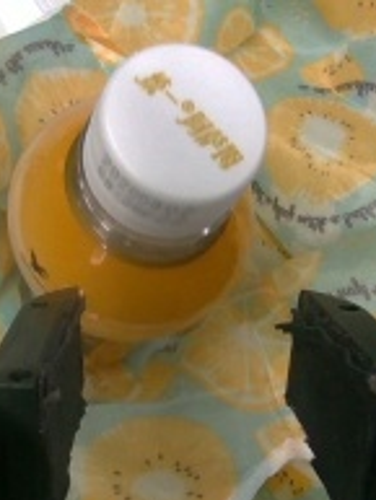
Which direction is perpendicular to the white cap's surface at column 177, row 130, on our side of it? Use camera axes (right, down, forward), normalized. (0.24, -0.24, -0.94)
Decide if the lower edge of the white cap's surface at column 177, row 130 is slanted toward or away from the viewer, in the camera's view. Toward.
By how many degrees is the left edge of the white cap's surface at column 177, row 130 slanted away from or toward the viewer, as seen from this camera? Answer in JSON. {"direction": "toward", "degrees": 14}
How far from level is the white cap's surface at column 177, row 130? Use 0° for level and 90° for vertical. 2°.
